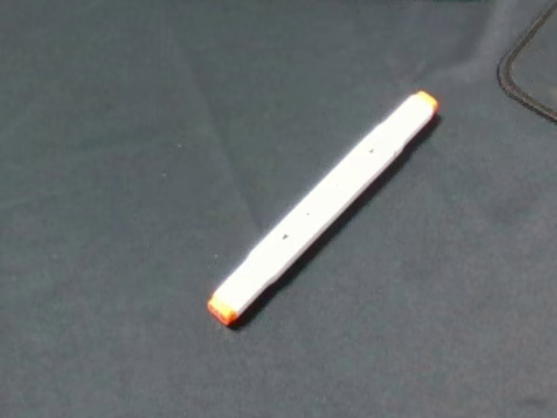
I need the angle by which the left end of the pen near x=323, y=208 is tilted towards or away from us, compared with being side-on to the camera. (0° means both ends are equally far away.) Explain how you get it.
Ends: left x=213, y=314; right x=436, y=99
Axis, right to left (right, down, forward): (-0.68, 0.64, -0.35)
Result: 23° towards
